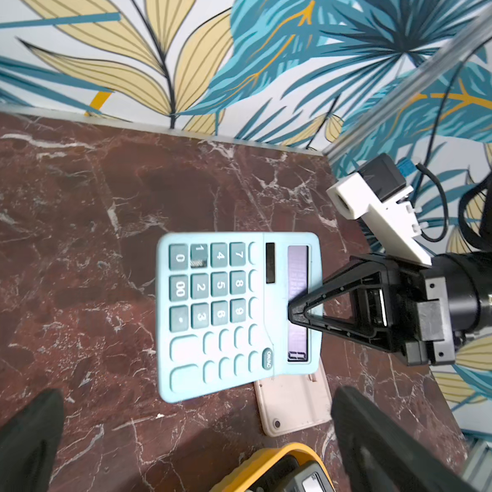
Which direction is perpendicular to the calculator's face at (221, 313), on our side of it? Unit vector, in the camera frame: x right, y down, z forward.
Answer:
[0.55, 0.01, -0.84]
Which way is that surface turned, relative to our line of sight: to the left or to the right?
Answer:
To the right.
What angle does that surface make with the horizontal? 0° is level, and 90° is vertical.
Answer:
26 degrees.
